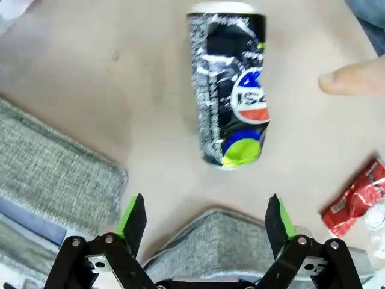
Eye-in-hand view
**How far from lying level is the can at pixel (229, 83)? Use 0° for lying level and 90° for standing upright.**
1°

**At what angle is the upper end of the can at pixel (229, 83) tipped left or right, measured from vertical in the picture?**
3° left

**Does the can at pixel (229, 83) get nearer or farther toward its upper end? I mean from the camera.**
nearer

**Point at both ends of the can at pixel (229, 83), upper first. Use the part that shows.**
(222, 0) and (231, 167)

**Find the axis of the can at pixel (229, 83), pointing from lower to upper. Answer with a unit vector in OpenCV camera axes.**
x=-0.12, y=-0.84, z=-0.54

